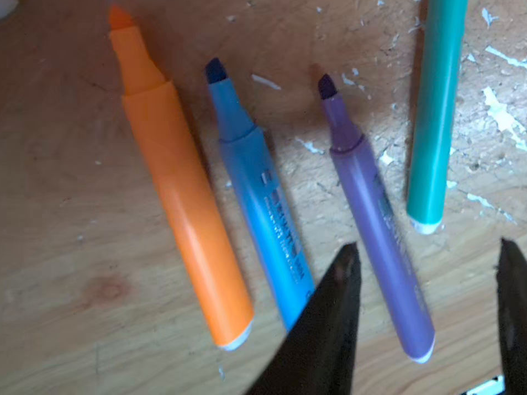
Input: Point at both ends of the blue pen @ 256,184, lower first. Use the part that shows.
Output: 303,320 and 213,59
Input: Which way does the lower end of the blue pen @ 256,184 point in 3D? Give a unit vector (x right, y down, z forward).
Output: (0.36, 0.86, 0.37)
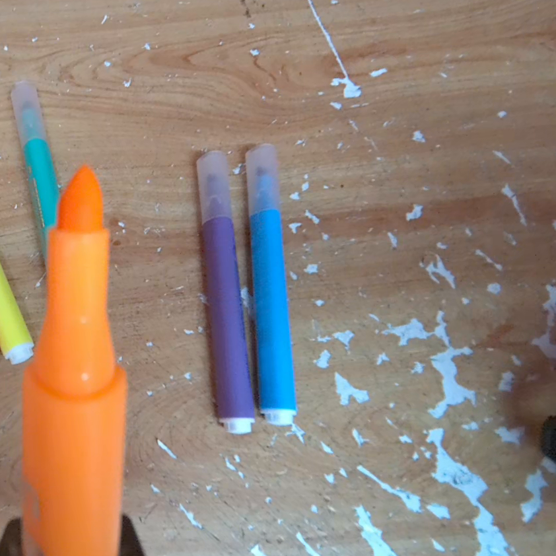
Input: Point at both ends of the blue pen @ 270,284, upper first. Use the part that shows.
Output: 262,144 and 278,425
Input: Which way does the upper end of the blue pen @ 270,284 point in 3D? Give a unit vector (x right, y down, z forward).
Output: (-0.06, -0.95, 0.29)
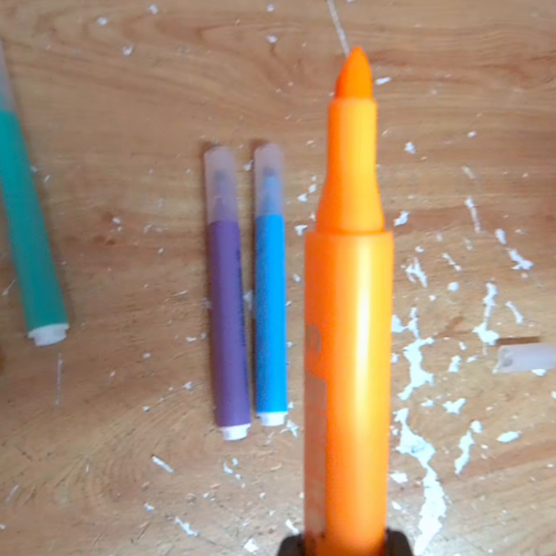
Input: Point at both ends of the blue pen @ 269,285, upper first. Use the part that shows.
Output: 269,144 and 270,426
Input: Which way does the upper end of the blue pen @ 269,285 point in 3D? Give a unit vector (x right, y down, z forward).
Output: (0.00, -0.98, 0.21)
